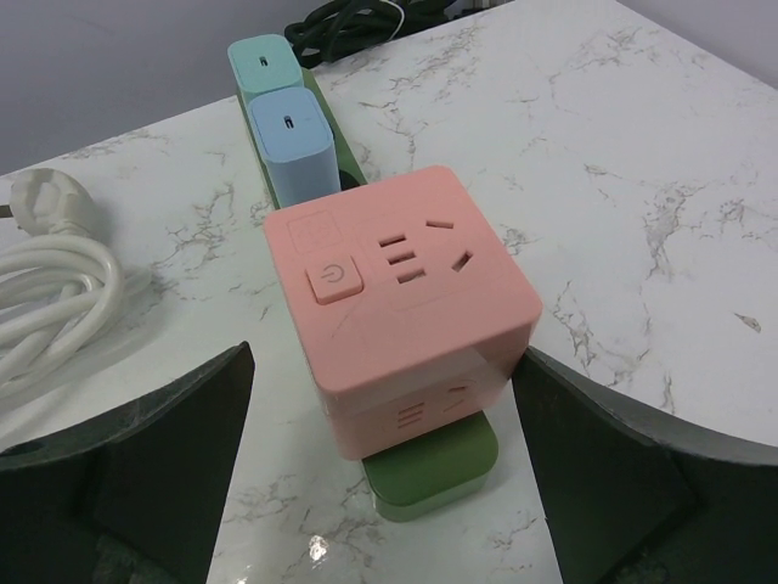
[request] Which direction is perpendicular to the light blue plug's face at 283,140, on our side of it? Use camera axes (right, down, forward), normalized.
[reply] [-0.01, -0.51, -0.86]
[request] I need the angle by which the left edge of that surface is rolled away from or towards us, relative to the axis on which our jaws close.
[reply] away from us by 1°
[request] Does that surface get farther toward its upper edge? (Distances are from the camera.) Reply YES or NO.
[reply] YES
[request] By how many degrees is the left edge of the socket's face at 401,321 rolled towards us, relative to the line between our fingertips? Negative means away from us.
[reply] 1
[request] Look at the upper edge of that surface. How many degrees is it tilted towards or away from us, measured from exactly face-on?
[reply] away from us by 29°
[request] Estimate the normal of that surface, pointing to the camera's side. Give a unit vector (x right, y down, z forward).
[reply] [0.02, -0.54, -0.84]
